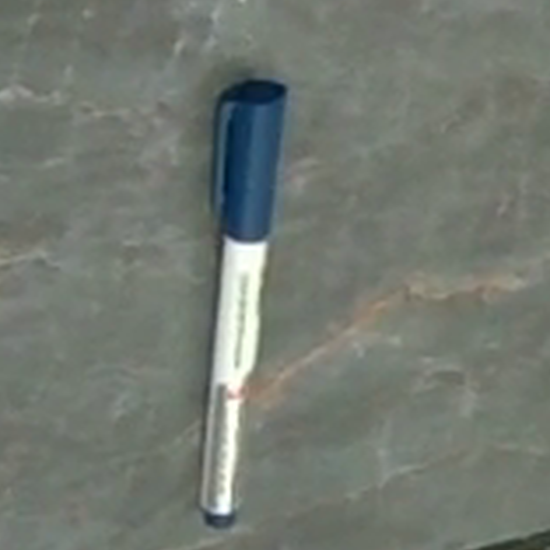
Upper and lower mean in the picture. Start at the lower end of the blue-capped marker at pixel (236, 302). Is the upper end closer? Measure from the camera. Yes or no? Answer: yes
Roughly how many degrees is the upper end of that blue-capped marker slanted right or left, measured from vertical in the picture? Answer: right by 5 degrees
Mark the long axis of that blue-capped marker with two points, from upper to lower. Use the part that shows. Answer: (256, 79) and (216, 527)
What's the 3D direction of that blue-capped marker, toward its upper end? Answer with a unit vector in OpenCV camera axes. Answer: [0.08, -0.79, -0.61]
